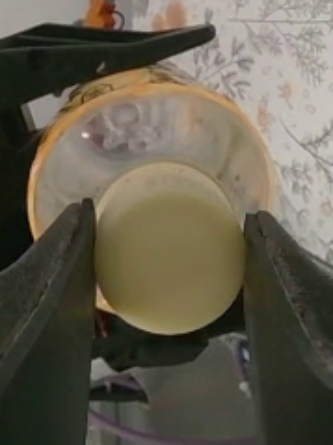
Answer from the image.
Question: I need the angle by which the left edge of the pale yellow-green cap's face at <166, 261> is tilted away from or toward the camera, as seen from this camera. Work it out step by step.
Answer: Normal (right, down, forward): x=-0.01, y=0.43, z=-0.90
Result: 0 degrees

